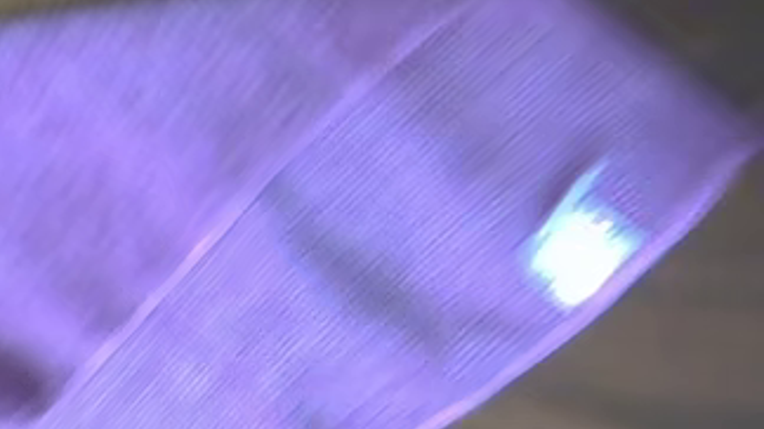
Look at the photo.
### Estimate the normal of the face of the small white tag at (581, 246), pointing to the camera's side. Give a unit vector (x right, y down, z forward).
(0.10, -0.04, -0.99)

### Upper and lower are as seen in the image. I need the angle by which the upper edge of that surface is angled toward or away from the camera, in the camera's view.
0 degrees.

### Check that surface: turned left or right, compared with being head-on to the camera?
Right.

